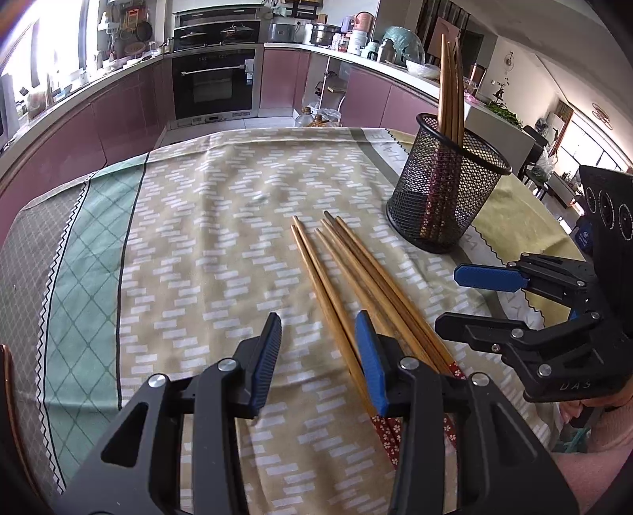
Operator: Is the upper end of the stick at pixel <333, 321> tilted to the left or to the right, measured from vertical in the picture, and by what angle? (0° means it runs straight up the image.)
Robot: 23° left
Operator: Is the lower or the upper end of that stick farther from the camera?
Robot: upper
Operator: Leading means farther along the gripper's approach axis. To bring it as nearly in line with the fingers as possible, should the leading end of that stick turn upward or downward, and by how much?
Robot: turn it 39° down
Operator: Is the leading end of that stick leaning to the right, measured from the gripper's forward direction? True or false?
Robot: false
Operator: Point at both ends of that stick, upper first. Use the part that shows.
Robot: <292, 226> and <374, 415>
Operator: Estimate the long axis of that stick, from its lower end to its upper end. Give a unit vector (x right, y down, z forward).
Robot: [-0.35, -0.76, 0.55]
